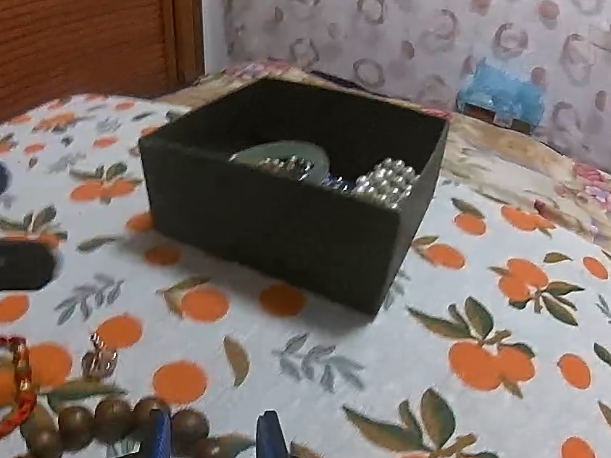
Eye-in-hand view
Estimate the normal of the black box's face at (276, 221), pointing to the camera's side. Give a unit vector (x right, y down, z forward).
x=-0.43, y=0.51, z=-0.75
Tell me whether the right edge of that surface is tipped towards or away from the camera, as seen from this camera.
towards
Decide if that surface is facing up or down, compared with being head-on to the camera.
down
